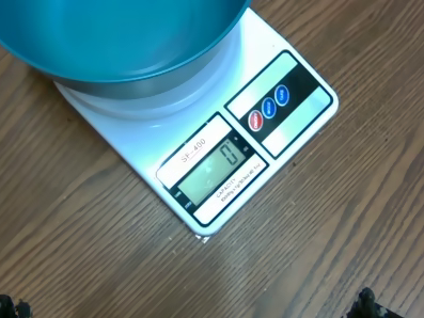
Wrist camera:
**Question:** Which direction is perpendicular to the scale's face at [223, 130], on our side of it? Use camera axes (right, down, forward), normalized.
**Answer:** [0.12, -0.18, -0.98]

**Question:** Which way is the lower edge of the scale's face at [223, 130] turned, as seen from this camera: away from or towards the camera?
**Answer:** Towards the camera

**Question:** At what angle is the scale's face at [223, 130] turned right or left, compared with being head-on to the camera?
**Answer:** 9 deg right

